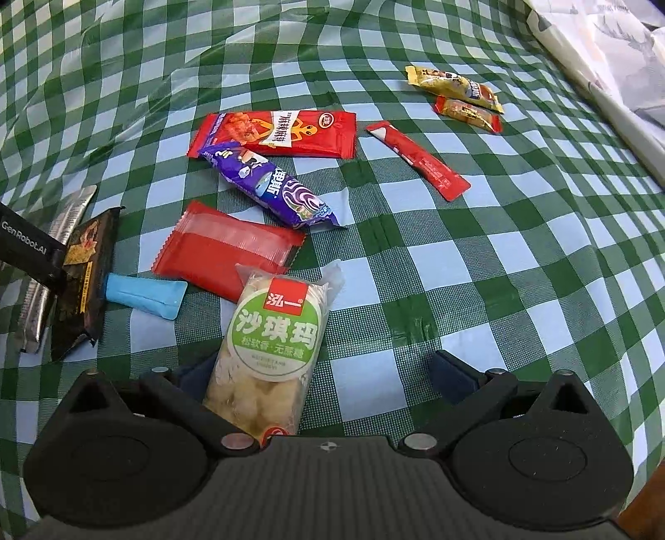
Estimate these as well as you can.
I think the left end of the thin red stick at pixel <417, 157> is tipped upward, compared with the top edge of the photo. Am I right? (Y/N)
Y
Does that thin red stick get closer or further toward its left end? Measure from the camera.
Further.
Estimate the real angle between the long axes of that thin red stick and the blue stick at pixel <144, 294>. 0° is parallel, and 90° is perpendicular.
47°.
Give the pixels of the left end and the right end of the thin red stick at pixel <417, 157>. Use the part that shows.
<370, 121> and <462, 196>
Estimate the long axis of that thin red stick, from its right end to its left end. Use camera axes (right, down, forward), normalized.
[-0.55, -0.72, 0.43]
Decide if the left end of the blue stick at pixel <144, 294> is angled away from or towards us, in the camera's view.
Away from us.
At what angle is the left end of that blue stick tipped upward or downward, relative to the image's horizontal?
14° upward.
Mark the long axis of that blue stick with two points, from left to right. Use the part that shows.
<105, 284> and <183, 304>
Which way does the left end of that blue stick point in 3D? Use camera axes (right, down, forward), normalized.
[-0.98, -0.14, 0.11]
